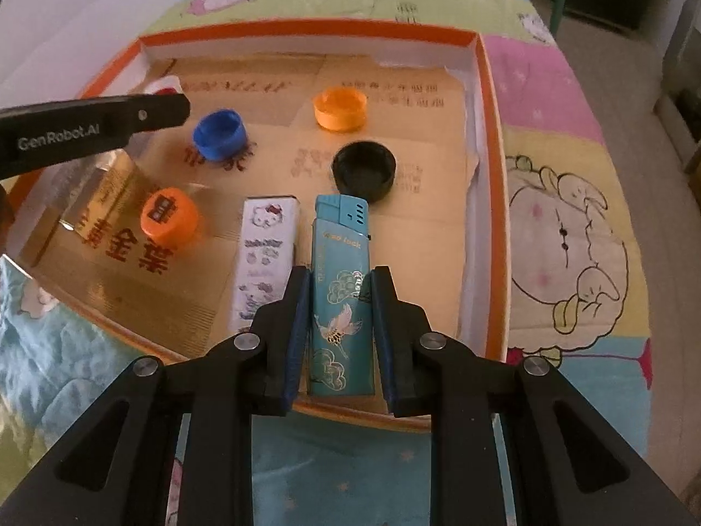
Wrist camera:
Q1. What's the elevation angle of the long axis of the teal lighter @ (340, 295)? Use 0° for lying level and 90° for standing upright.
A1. 2 degrees

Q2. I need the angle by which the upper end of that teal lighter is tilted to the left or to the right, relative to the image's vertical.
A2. 0 degrees

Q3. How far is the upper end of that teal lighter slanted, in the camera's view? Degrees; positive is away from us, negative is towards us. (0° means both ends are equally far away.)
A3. 23

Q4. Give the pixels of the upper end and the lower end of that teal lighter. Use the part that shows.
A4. (340, 194) and (341, 395)

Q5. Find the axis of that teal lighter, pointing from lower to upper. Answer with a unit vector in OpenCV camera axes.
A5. x=-0.02, y=-0.90, z=0.45

